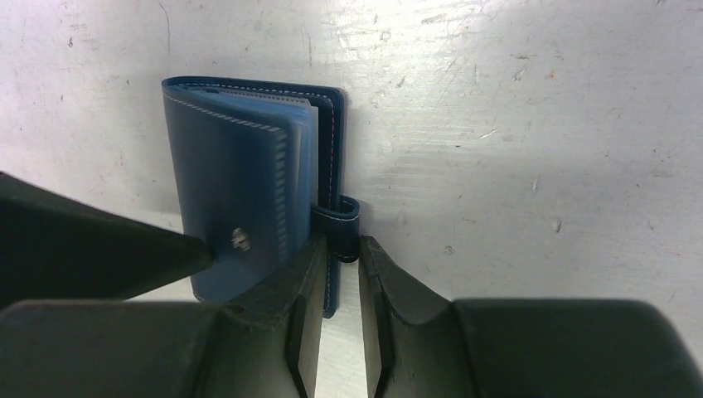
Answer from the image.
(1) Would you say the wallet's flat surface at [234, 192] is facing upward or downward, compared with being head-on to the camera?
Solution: down
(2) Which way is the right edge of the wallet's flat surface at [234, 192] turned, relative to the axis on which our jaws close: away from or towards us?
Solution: towards
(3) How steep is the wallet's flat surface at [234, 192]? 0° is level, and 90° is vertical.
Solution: 6°
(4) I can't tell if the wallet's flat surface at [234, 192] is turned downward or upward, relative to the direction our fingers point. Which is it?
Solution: up
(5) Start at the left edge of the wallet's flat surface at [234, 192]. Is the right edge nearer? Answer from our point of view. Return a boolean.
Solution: true
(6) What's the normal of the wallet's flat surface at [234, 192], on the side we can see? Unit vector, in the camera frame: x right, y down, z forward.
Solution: [-0.47, 0.36, -0.81]
